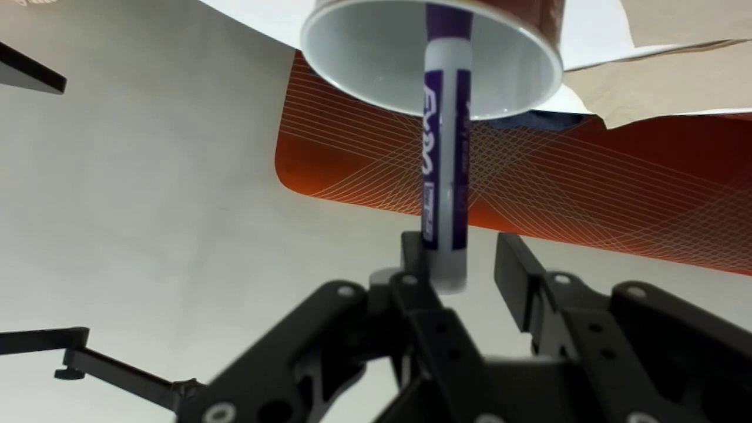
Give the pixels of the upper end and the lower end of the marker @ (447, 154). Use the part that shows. (450, 1) and (444, 293)
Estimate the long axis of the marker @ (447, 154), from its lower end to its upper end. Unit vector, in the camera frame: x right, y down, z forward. [0.02, -1.00, -0.01]
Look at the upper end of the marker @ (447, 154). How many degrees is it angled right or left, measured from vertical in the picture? 1 degree right
